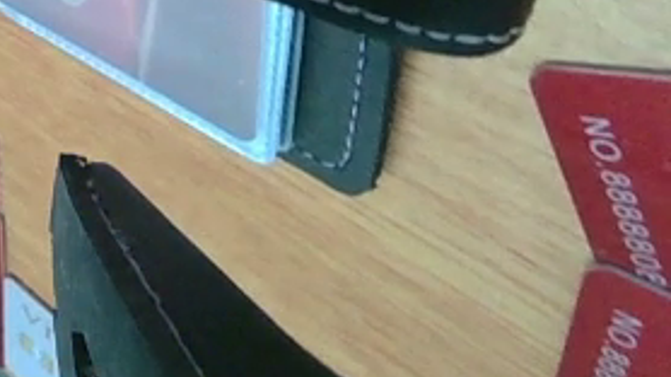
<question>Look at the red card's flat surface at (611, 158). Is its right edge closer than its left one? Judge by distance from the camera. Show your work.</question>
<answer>Normal (right, down, forward): x=-0.48, y=0.65, z=-0.59
Result: yes</answer>
